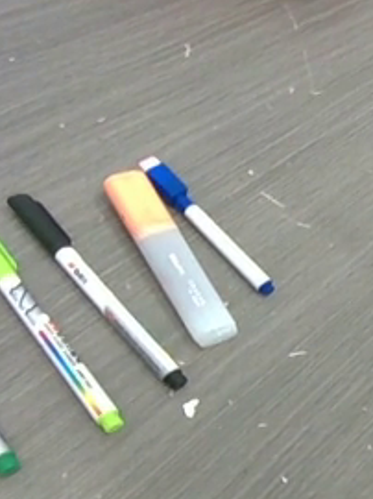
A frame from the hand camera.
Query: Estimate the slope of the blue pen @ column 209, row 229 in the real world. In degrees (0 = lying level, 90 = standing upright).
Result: 3°
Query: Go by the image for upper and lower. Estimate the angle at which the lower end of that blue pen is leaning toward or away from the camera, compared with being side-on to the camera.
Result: 24° toward the camera
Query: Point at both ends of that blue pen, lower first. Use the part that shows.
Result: column 270, row 293 and column 143, row 160
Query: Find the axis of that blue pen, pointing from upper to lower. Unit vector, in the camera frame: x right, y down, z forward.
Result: [0.59, 0.69, -0.41]
